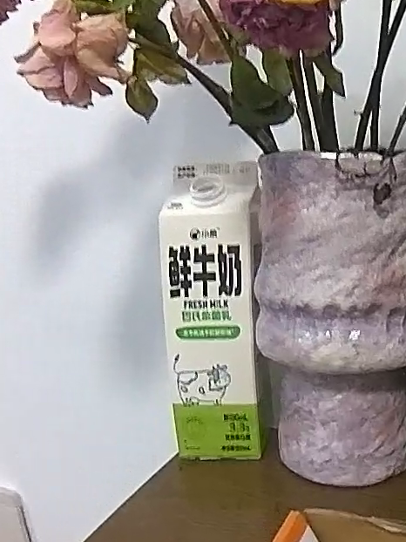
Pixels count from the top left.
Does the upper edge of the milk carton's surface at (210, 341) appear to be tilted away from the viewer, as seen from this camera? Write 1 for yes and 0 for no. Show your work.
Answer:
Normal (right, down, forward): x=-0.27, y=0.17, z=-0.95
Result: 0
